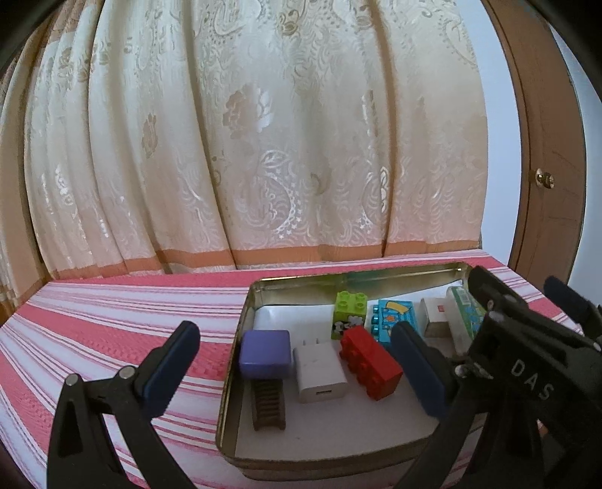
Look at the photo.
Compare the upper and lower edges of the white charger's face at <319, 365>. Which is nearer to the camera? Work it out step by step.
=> Normal (right, down, forward): [-0.04, -0.94, -0.33]
Result: The lower edge.
